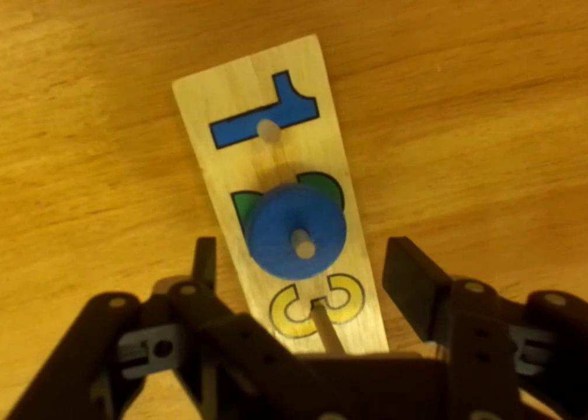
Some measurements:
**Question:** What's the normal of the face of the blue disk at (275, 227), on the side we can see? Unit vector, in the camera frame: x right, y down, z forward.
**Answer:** (0.17, 0.29, -0.94)

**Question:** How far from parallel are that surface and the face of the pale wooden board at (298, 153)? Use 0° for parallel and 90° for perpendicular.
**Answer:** 2 degrees

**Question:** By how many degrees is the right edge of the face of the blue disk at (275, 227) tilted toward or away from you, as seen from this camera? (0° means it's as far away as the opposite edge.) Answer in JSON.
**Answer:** {"direction": "away", "degrees": 8}

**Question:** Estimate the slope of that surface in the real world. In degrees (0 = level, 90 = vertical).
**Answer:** 3 degrees

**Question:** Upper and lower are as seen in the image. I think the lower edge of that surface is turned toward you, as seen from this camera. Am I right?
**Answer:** No

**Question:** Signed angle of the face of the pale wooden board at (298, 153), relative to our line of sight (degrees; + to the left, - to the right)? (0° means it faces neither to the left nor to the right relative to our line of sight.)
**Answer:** -12

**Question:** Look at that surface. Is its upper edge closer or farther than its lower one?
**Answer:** Closer

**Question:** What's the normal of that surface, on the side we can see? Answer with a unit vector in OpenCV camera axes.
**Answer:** (0.20, 0.30, -0.93)

